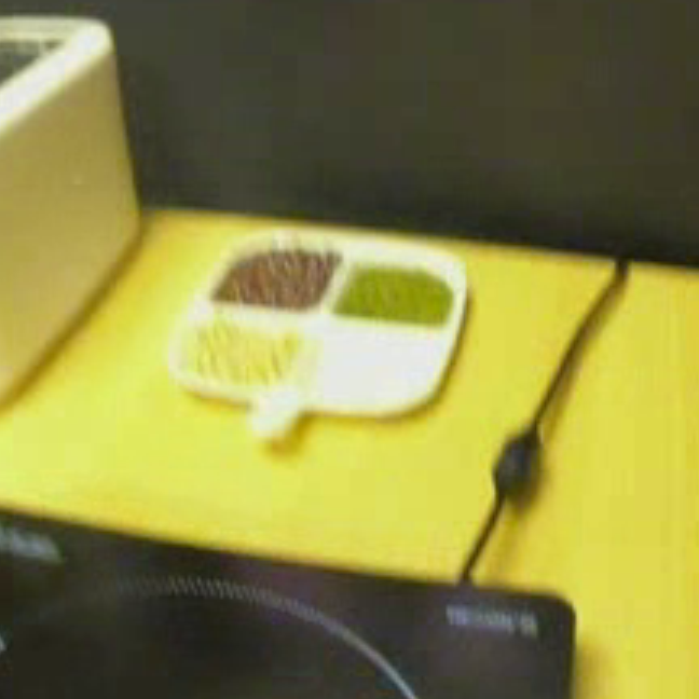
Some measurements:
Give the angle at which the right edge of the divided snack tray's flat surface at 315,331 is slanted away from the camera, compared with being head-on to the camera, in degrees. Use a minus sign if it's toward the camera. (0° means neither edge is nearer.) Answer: -8
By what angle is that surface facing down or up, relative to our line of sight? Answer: Up by 50°
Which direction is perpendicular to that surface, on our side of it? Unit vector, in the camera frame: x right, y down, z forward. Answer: (-0.07, -0.75, -0.66)
